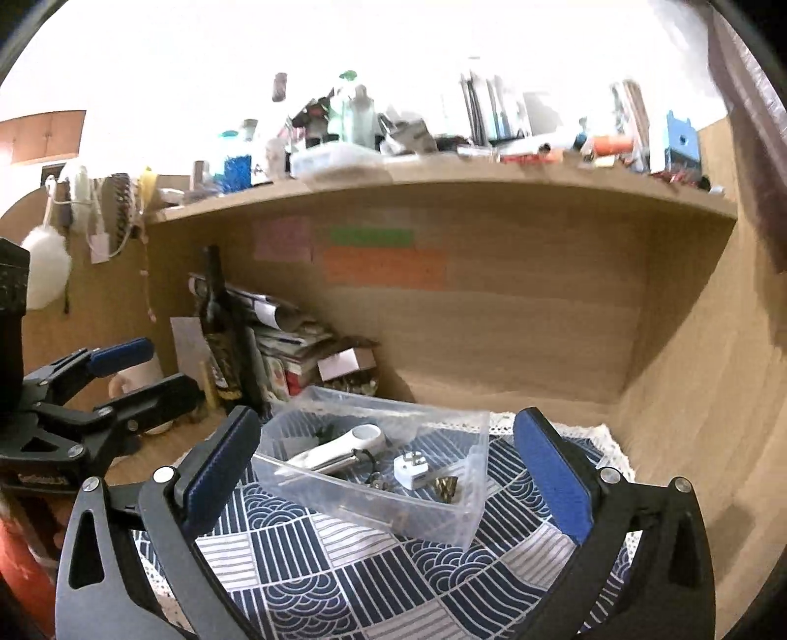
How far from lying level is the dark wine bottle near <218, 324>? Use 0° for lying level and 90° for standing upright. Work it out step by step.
Ends: upper <211, 245>; lower <233, 403>
Axis, lower to upper (right, down, forward): [-0.09, -0.99, -0.12]
Up: [0.00, -0.95, -0.32]
Result: 77 degrees
